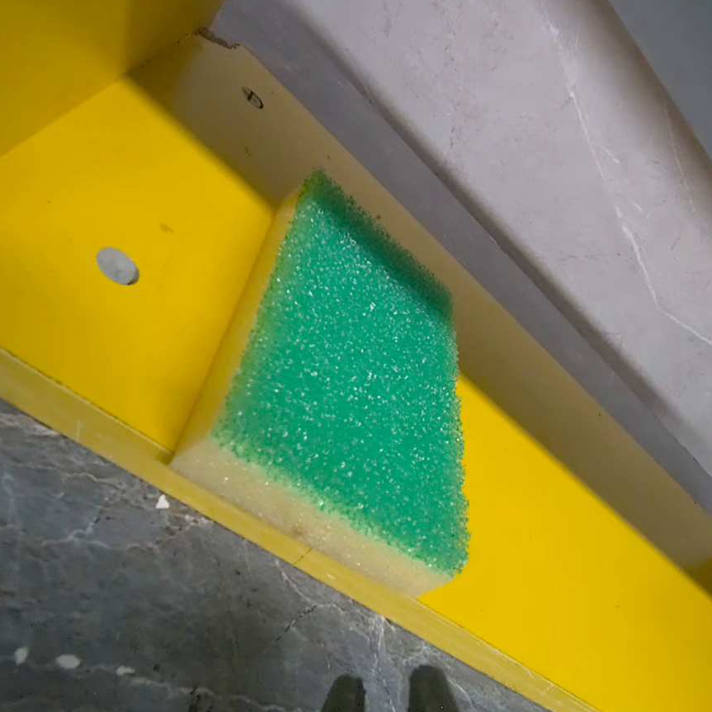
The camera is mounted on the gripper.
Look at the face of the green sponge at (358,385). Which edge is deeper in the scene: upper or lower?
the upper edge
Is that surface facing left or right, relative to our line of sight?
right
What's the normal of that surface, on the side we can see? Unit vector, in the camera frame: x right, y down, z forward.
(0.62, -0.54, -0.57)
